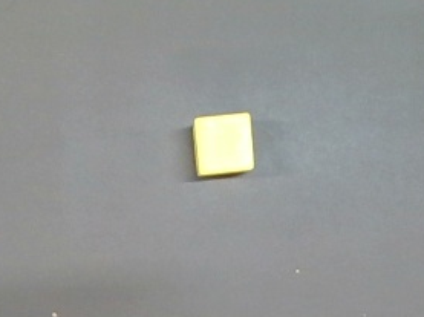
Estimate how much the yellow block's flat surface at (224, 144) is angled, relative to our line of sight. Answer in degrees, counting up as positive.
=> 4
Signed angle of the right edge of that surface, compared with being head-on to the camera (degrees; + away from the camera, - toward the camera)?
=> 2
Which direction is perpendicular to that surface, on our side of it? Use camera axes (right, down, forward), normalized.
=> (0.01, -0.06, -1.00)
